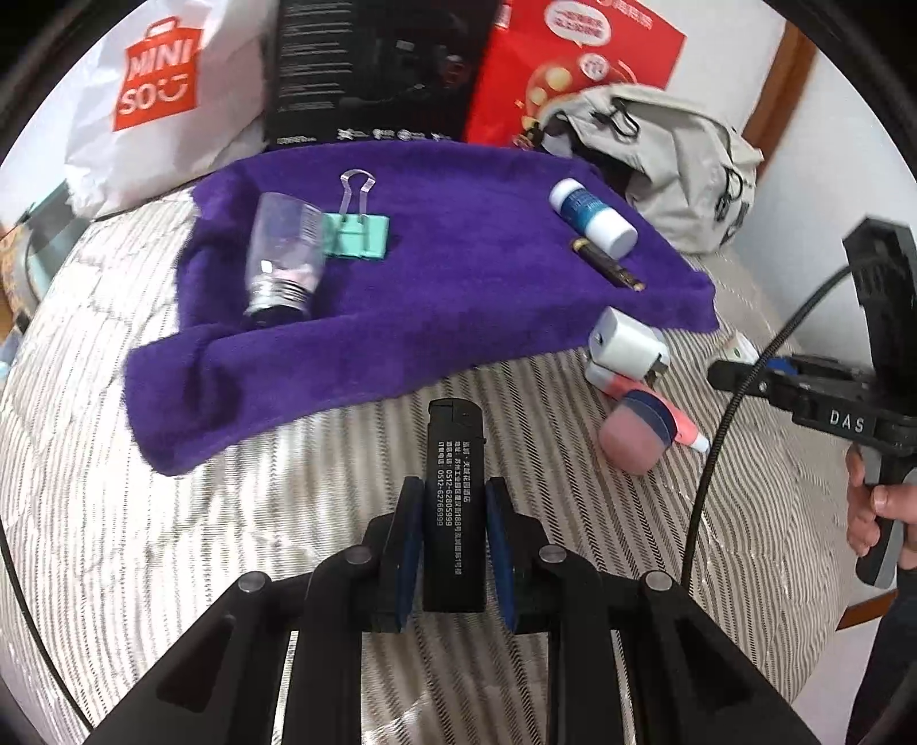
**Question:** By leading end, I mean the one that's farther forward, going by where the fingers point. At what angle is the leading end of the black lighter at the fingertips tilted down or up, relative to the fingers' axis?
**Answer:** Up by 45°.

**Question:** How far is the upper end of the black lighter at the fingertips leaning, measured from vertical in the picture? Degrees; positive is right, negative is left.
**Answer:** 1

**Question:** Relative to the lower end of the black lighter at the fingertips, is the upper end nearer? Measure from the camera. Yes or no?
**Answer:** No.

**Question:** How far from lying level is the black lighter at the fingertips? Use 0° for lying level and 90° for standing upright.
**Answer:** 2°.

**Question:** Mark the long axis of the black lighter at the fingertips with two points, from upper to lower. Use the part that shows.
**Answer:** (456, 398) and (452, 613)

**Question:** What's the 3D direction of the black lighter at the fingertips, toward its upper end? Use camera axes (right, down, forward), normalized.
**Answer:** x=0.01, y=-0.83, z=0.56

